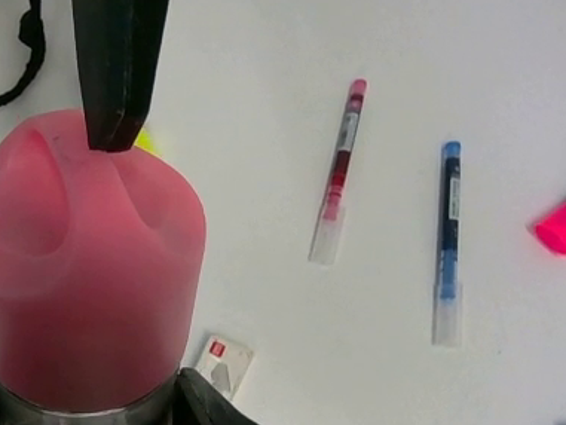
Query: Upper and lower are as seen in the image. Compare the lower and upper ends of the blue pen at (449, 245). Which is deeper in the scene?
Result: Upper.
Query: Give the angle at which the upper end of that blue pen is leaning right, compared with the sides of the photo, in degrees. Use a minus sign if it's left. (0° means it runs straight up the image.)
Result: 1
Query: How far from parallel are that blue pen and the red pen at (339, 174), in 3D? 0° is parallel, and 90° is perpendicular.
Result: 8 degrees.
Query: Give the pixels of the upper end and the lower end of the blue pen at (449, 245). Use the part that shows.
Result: (451, 141) and (447, 345)
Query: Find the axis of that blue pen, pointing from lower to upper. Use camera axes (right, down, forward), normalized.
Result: [0.05, -0.94, 0.35]
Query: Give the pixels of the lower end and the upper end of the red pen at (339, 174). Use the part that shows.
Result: (320, 264) and (359, 79)
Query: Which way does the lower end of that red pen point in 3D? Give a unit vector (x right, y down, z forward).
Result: [-0.19, 0.91, -0.36]
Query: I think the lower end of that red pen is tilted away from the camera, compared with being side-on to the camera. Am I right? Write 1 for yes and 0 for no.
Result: 0
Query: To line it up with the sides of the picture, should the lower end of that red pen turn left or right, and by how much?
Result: Turn it right by 12 degrees.
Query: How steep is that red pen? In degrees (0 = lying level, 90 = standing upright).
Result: 3 degrees.
